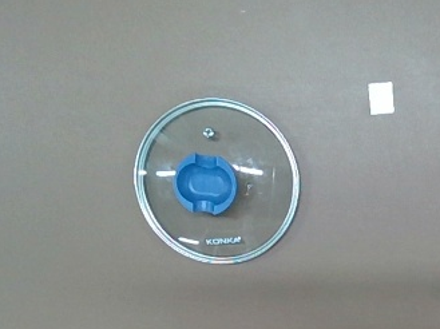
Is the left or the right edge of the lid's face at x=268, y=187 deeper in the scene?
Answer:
Left.
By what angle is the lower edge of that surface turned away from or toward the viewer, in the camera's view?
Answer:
Away by 2°.
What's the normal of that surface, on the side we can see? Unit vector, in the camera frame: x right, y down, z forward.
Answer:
x=-0.23, y=0.00, z=-0.97
